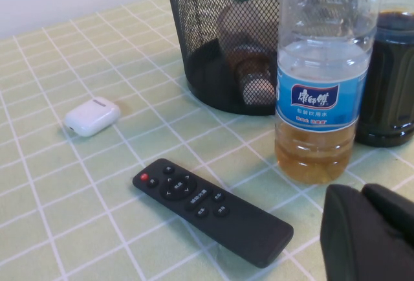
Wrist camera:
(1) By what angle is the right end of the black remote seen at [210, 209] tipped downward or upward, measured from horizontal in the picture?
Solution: 33 degrees down
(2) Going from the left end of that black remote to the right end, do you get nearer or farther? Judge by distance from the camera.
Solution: nearer
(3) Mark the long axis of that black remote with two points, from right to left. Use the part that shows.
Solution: [282, 255] and [141, 165]
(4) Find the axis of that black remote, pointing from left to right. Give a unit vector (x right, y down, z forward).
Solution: (0.71, 0.34, -0.62)
